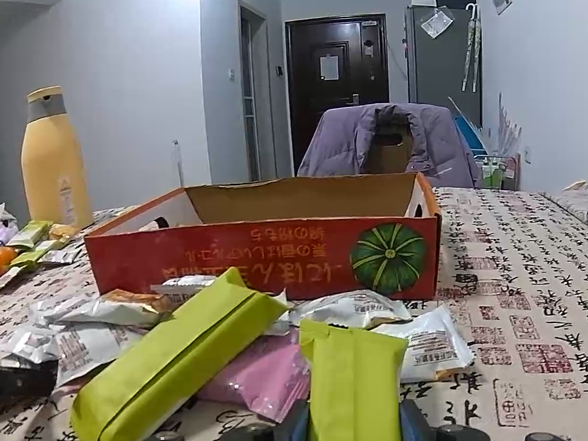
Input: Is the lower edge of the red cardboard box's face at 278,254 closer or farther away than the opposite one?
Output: farther away
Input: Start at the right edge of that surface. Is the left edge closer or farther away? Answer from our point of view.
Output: farther away
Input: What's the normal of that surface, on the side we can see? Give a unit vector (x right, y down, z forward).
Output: (-0.21, 0.31, -0.93)
